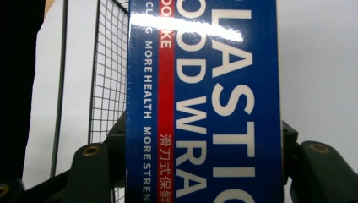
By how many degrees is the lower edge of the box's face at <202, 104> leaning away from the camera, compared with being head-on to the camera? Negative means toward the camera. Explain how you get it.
Normal (right, down, forward): (0.01, -0.06, -1.00)
Result: -2

